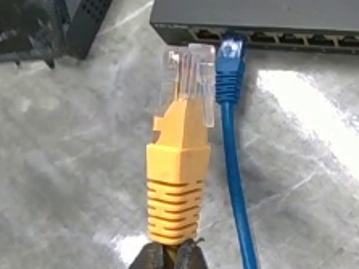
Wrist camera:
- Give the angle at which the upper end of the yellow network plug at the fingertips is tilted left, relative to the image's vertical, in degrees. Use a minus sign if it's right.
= -8
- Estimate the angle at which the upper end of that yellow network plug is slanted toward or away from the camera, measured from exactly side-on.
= toward the camera by 5°
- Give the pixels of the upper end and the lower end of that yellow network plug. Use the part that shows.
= [195, 44] and [168, 245]
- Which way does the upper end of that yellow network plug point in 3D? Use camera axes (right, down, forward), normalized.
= x=0.13, y=-0.99, z=-0.06
